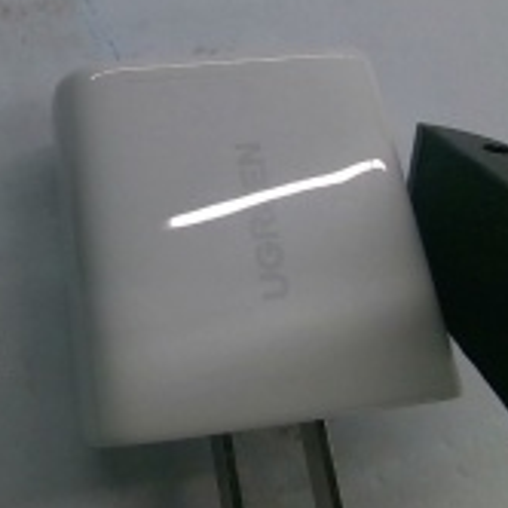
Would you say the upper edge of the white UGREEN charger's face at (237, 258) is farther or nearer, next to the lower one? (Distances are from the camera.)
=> Farther.
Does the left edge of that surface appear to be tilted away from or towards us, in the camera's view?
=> Towards.
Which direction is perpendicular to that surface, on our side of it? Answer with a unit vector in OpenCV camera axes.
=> [0.29, -0.22, -0.93]
